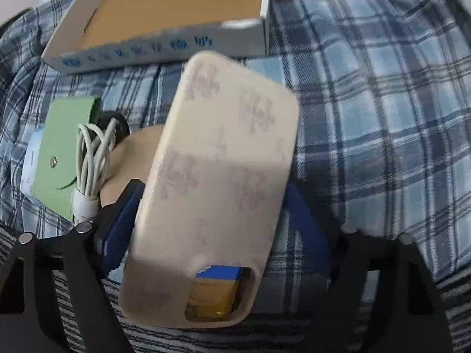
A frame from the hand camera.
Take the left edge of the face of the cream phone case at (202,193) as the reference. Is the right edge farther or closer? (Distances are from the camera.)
Farther
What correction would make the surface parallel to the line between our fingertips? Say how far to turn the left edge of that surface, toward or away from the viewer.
Turn it 22 degrees away from the viewer
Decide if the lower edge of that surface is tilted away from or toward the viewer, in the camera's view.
Away from the viewer
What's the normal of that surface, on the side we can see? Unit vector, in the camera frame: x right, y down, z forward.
(0.46, 0.07, -0.89)
